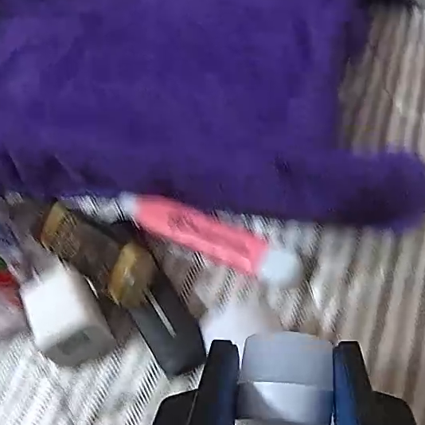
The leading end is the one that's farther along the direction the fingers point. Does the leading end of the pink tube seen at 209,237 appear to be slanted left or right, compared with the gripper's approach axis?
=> left
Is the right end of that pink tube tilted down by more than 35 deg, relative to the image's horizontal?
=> no
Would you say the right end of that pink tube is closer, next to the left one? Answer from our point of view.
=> yes
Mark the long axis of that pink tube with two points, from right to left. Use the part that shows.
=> 299,277 and 120,198
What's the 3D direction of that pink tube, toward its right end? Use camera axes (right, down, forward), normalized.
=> x=0.82, y=0.34, z=-0.45
